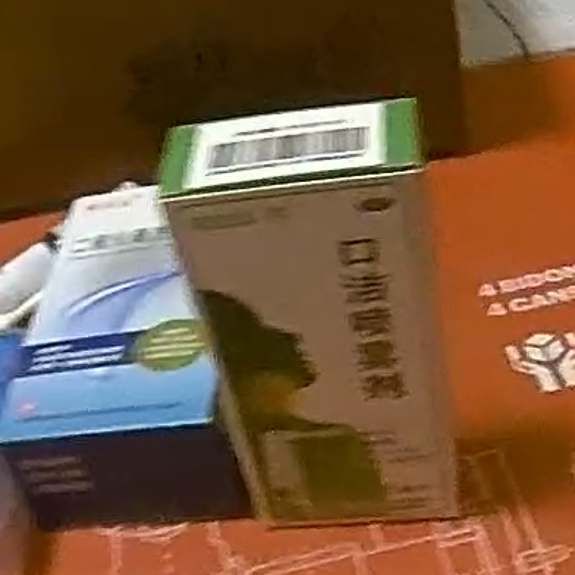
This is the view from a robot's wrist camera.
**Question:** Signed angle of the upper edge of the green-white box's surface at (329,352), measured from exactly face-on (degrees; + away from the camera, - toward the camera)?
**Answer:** -42

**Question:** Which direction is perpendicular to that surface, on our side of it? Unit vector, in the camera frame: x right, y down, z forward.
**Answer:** [-0.07, 0.63, -0.78]

